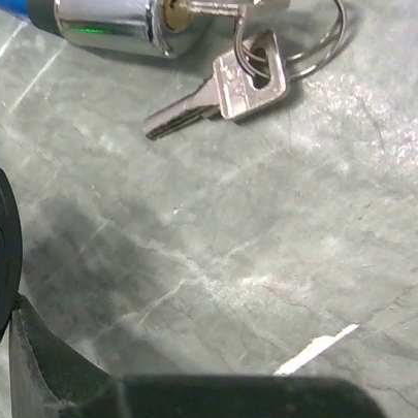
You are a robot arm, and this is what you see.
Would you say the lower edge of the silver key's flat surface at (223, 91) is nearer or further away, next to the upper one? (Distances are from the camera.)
nearer
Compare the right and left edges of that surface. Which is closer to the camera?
right
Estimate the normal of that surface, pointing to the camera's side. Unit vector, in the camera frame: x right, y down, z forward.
(-0.55, -0.08, -0.83)
